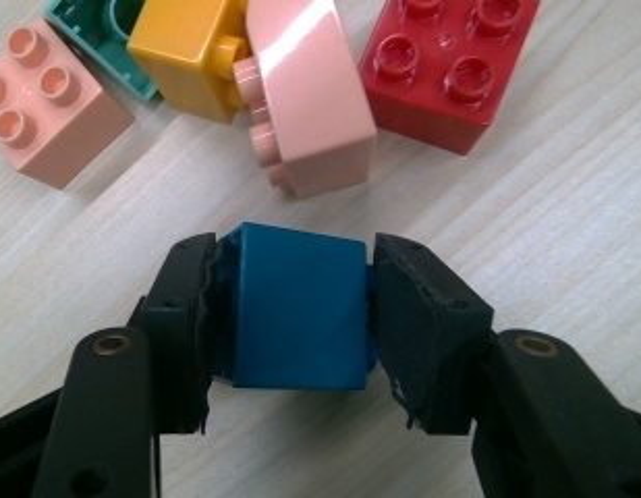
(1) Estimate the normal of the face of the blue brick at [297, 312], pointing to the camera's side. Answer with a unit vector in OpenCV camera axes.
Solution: (0.33, -0.13, -0.93)
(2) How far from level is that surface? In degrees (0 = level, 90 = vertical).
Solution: 23°.
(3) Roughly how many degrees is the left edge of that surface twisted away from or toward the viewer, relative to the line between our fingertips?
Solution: Toward by 12°.
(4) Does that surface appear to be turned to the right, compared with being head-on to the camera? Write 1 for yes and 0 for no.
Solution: 1
